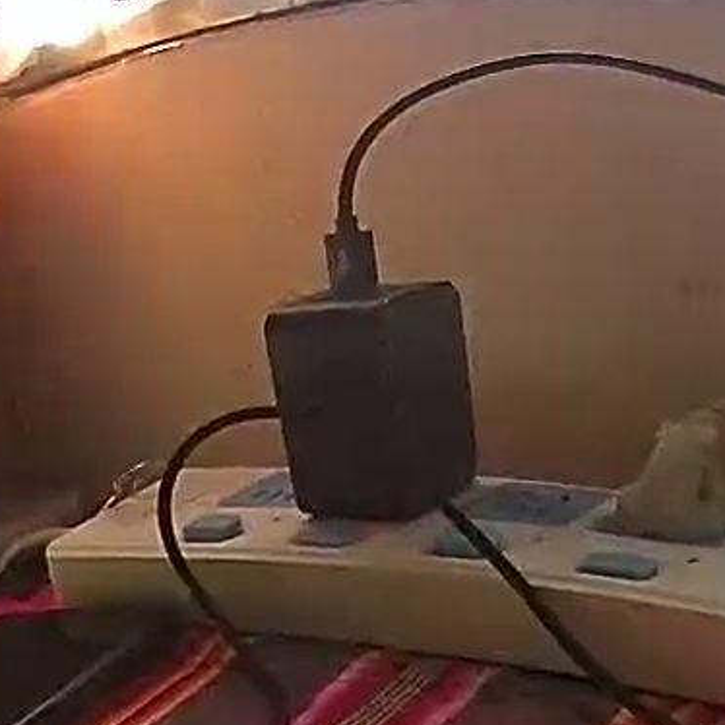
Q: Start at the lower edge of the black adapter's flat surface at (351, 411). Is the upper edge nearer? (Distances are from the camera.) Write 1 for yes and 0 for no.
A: 1
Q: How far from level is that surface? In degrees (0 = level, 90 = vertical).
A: 89°
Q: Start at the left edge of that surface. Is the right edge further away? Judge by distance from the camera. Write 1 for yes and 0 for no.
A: 0
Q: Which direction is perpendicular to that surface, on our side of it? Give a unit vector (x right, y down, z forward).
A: [-0.40, 0.24, -0.88]
